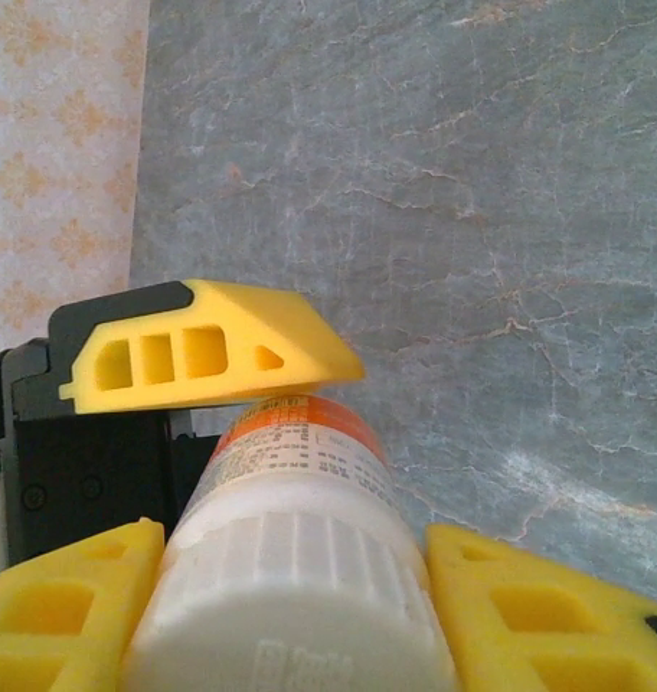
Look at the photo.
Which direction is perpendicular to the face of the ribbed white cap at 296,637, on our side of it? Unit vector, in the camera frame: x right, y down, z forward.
[0.01, -0.01, -1.00]
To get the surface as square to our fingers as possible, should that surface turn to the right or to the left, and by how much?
turn it right by 3 degrees
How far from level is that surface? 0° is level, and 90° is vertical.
46 degrees
